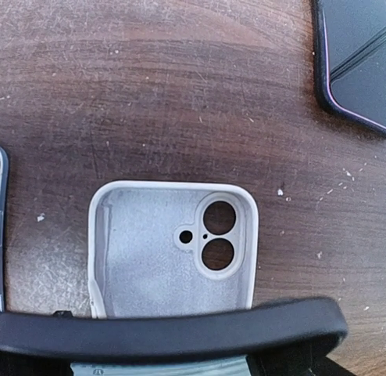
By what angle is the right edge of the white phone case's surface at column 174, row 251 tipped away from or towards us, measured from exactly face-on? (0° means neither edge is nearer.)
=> Away from us by 5°
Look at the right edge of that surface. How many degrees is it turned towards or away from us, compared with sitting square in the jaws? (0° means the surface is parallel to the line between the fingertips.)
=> Away from us by 3°
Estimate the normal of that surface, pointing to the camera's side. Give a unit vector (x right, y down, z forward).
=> (0.16, -0.03, -0.99)
